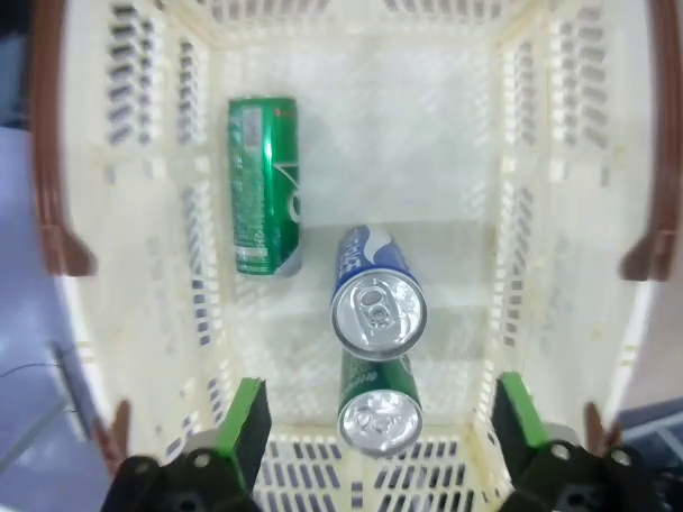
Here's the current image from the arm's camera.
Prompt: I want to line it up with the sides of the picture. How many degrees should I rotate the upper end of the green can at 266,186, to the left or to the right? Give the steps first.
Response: Ends: upper 265,97; lower 269,275
Result: turn it 1° right

